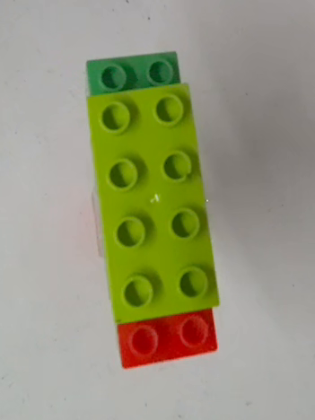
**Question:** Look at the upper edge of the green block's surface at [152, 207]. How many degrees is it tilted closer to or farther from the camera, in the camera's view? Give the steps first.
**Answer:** Normal (right, down, forward): x=0.03, y=-0.02, z=-1.00
Result: Farther from the camera by 1°

